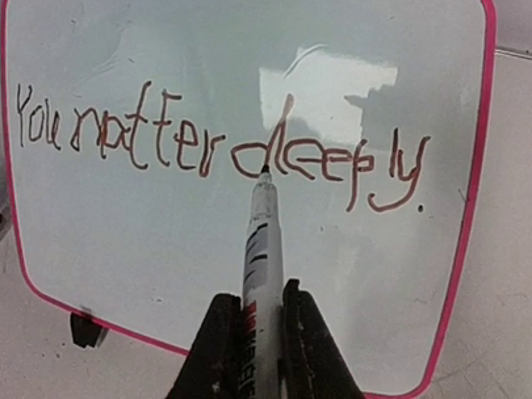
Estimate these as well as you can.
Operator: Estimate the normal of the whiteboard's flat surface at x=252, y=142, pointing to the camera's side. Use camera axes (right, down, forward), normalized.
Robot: [-0.31, 0.37, -0.88]
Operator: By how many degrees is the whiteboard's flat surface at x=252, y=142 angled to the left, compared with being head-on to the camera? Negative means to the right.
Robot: 20
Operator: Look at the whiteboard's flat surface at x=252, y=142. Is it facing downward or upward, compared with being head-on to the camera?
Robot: downward
